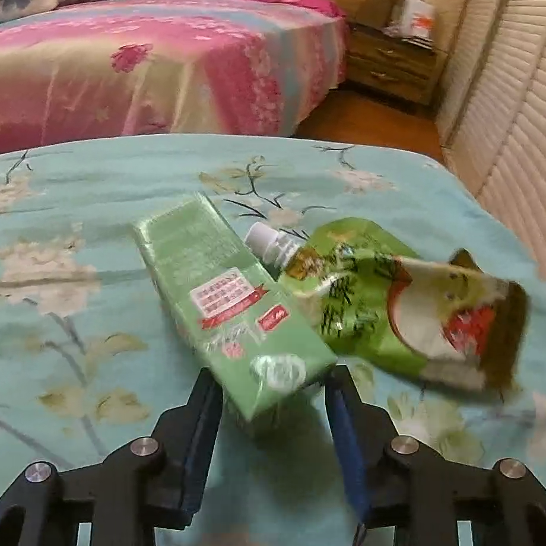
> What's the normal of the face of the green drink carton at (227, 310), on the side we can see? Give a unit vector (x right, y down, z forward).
x=0.00, y=-0.59, z=-0.80
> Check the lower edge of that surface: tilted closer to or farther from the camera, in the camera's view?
Closer.
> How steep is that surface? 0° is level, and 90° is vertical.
11°.
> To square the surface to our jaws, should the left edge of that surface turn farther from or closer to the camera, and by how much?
0°.
